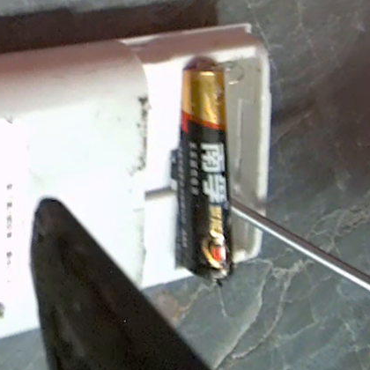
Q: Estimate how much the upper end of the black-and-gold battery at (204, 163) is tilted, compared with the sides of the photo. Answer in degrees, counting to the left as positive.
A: 1
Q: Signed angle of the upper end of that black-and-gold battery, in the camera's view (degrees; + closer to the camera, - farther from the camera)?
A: 23
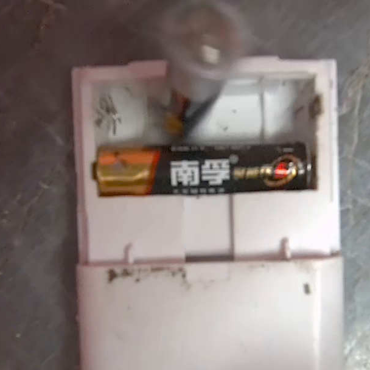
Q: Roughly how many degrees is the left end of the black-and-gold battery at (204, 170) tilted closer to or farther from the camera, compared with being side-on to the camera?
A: 2 degrees farther from the camera.
